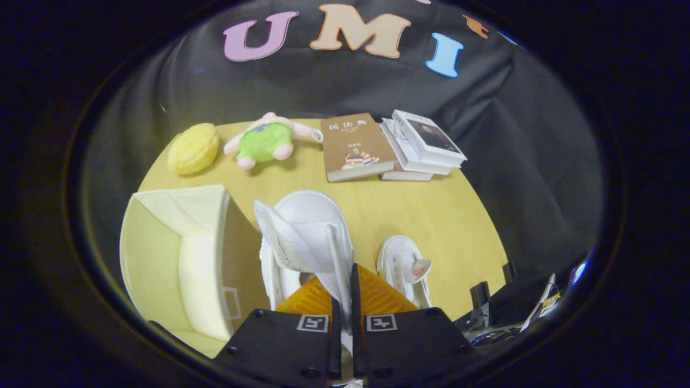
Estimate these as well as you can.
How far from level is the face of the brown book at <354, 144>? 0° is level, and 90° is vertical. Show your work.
Normal (right, down, forward): x=-0.11, y=-0.57, z=-0.81
Up: x=0.16, y=-0.55, z=-0.82
Result: 16 deg.

